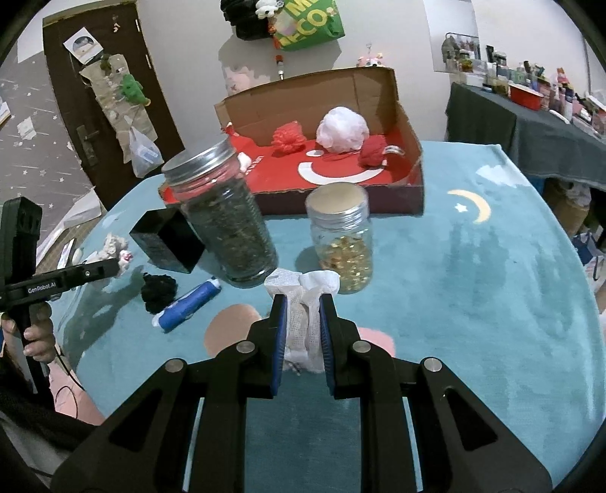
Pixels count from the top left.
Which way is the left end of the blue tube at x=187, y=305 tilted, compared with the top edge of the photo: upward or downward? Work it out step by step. Ends: left x=156, y=329; right x=219, y=281
Result: down
